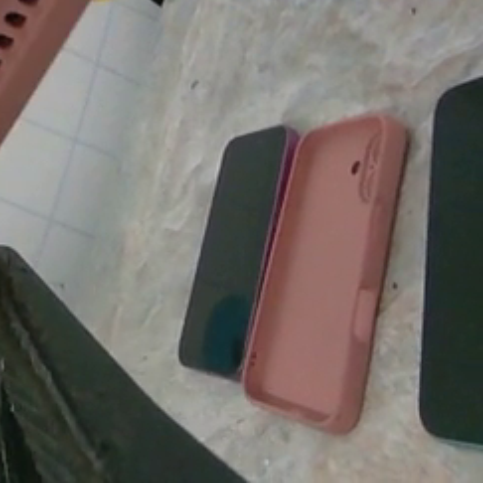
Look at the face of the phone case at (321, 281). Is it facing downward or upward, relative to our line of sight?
Upward.
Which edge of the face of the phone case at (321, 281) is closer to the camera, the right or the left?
The right edge.
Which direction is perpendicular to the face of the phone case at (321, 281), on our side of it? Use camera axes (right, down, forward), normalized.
x=-0.82, y=-0.33, z=-0.47
